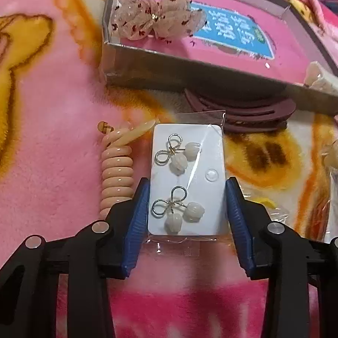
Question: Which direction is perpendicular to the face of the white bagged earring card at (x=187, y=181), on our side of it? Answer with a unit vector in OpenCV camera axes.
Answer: [-0.04, -0.32, -0.95]

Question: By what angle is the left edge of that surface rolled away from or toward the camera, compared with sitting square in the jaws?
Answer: 1 deg toward the camera

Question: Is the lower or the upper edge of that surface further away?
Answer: the upper edge

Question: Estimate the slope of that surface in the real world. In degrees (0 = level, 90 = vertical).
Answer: 18 deg

